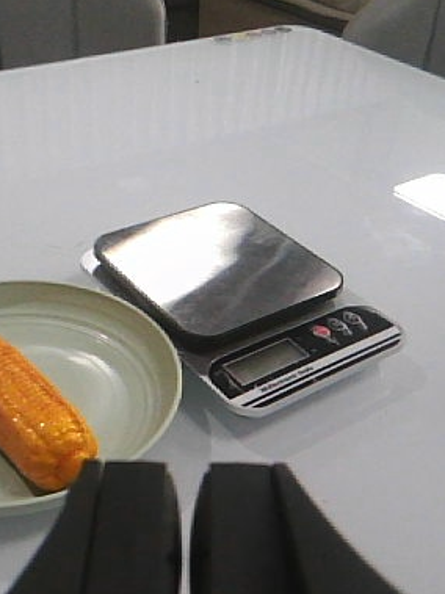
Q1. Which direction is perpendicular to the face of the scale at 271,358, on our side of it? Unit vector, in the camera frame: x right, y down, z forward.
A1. x=0.16, y=-0.77, z=-0.62

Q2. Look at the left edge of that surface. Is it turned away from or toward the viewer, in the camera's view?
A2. toward

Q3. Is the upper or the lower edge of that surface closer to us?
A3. lower

